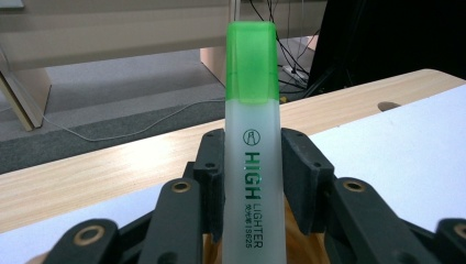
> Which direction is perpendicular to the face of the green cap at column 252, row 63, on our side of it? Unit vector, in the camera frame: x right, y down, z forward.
(-0.01, -0.22, -0.98)
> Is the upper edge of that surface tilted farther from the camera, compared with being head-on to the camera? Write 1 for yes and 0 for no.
1
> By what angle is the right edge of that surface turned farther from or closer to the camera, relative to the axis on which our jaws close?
Closer by 1 deg.
